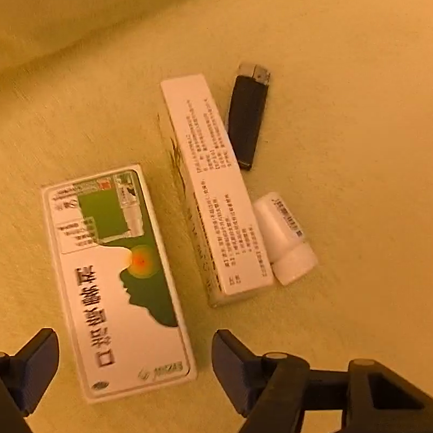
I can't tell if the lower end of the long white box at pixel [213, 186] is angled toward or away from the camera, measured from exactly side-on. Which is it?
Toward.
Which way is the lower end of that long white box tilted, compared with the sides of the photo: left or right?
Right.
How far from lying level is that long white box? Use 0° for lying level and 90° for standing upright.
4 deg.
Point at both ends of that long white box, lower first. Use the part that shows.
[243, 299] and [178, 75]
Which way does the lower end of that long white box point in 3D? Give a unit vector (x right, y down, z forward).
[0.26, 0.94, -0.23]
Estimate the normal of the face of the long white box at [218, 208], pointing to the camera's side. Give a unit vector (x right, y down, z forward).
[0.16, -0.28, -0.95]
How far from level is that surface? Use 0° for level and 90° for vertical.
3 deg.
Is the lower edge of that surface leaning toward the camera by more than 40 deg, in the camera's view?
No.
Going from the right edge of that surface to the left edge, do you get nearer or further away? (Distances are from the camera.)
Nearer.
